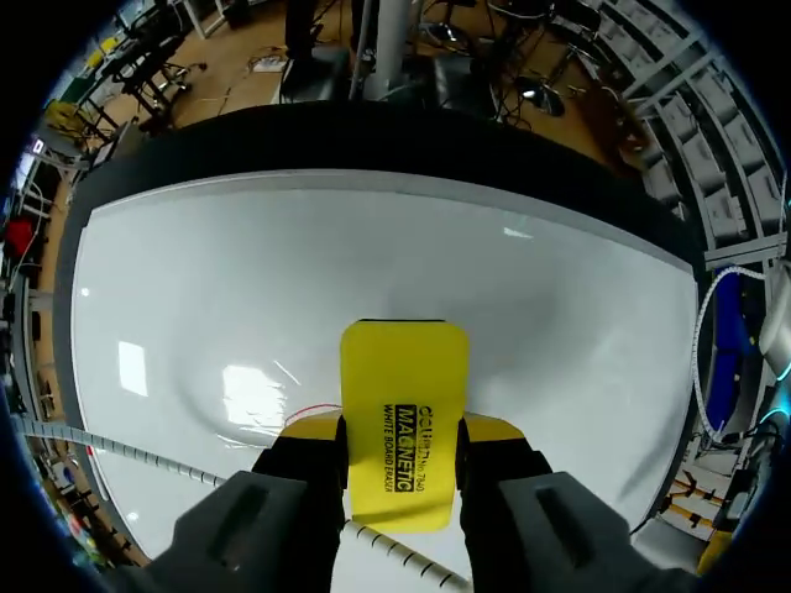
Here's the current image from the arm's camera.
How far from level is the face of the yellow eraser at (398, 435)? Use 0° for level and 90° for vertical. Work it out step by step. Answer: Normal (right, down, forward): [-0.02, -0.08, -1.00]
Up: [0.07, -0.09, -0.99]
Result: 5°
